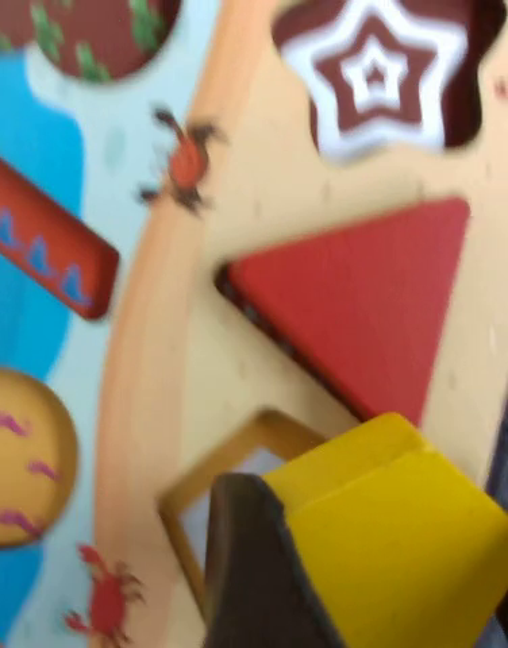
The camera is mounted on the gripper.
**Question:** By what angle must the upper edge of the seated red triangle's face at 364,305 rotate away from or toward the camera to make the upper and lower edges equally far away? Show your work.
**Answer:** Normal (right, down, forward): (0.17, 0.02, -0.98)
Result: 0 degrees

